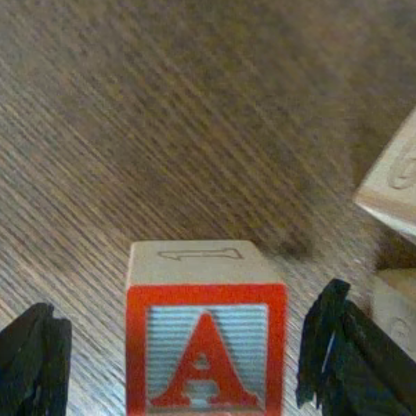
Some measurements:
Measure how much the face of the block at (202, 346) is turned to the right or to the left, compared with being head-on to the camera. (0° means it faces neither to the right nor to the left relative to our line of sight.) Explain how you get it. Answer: Normal (right, down, forward): [0.11, 0.06, -0.99]
Result: 6 degrees right
